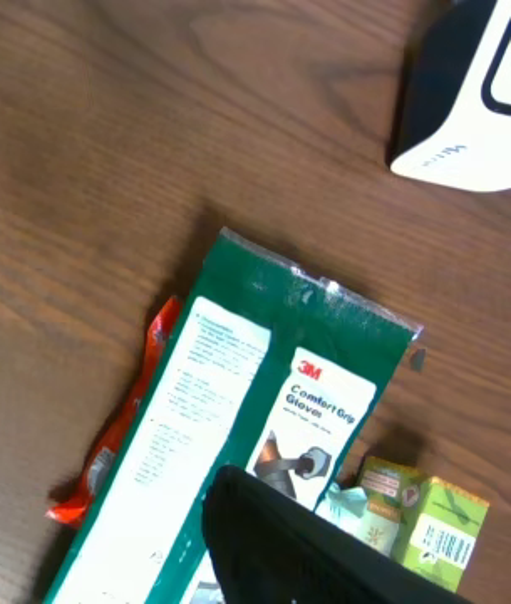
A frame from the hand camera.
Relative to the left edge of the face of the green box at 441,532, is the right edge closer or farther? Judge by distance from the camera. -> Farther.
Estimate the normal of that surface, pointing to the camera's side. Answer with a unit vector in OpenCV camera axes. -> [0.50, -0.08, -0.86]
